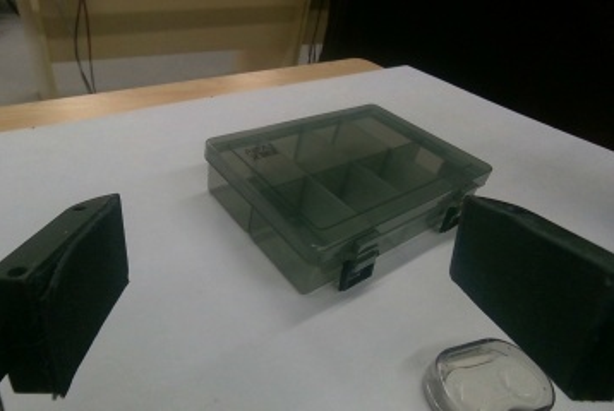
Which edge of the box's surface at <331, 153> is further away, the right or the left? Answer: right
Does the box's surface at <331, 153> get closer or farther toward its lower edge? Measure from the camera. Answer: closer
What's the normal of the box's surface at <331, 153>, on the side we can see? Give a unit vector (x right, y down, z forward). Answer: [0.18, -0.79, -0.58]
